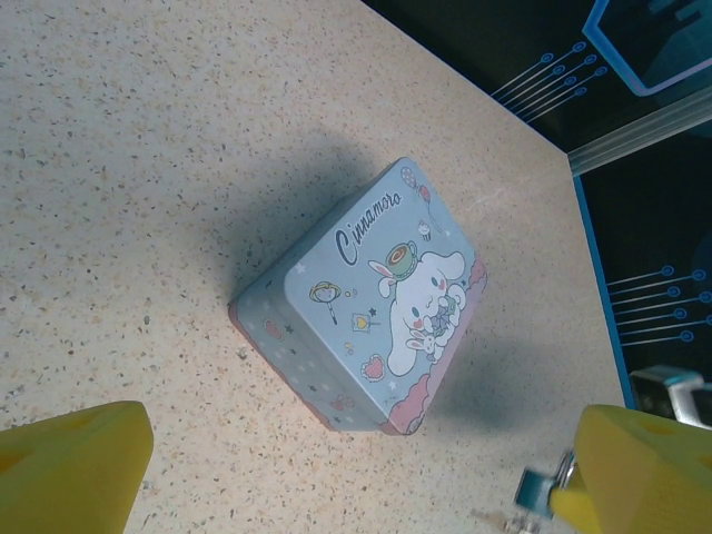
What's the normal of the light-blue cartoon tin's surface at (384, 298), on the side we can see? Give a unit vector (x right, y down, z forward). x=0.64, y=-0.26, z=-0.72
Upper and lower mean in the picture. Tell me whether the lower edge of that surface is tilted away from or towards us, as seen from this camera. towards
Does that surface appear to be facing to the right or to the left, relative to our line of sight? right
